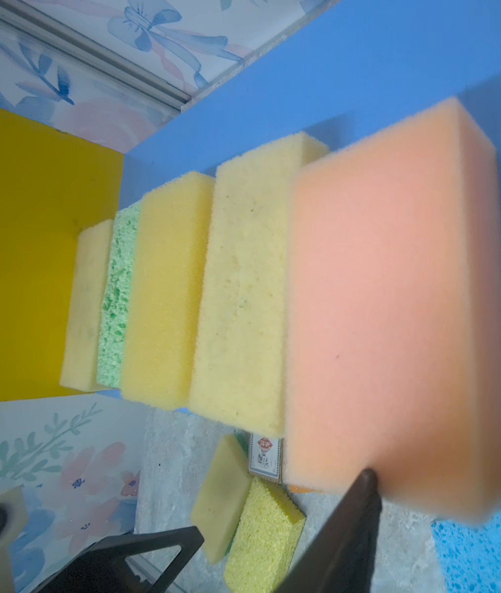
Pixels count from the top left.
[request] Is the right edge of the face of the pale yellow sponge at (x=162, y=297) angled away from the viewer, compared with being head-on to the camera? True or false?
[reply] False.
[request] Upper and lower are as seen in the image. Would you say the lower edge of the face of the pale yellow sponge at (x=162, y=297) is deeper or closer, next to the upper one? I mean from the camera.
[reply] Closer.
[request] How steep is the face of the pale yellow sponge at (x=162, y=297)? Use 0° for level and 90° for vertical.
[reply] 0°.
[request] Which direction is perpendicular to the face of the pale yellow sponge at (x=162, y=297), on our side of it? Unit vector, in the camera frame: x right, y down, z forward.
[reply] (-0.87, -0.10, -0.49)
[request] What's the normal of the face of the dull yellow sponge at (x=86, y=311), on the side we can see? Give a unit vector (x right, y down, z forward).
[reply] (-0.86, -0.11, -0.50)
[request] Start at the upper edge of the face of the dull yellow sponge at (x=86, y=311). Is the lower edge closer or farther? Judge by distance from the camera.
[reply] Closer.
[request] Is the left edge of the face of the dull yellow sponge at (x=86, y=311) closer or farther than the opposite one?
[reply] Farther.
